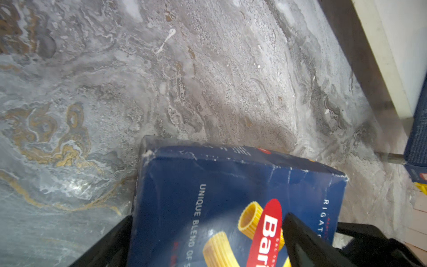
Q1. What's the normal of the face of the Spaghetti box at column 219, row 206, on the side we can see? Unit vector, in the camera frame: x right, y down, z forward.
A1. [0.43, 0.08, -0.90]

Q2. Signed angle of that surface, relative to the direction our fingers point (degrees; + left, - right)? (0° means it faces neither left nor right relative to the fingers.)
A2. -24

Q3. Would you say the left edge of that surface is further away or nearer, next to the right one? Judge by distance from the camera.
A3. nearer

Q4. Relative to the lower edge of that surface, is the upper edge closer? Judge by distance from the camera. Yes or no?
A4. yes

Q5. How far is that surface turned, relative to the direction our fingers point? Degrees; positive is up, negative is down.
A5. 20

